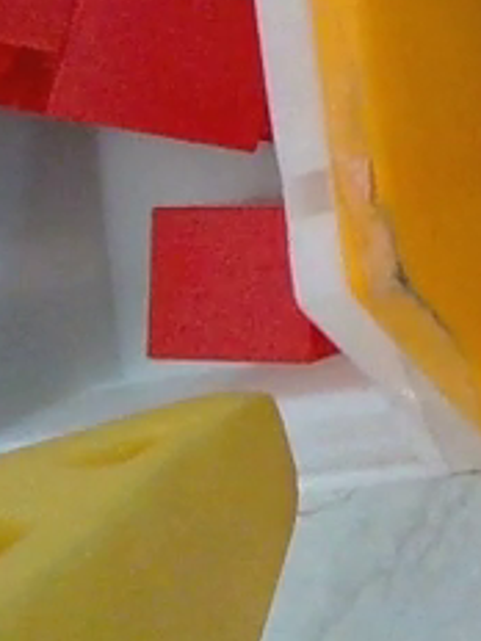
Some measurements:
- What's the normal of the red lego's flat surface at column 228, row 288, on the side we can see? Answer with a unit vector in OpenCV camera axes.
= x=-0.58, y=0.14, z=-0.80
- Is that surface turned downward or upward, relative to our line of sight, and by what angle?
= down by 8°
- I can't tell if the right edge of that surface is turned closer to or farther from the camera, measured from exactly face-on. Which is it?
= closer
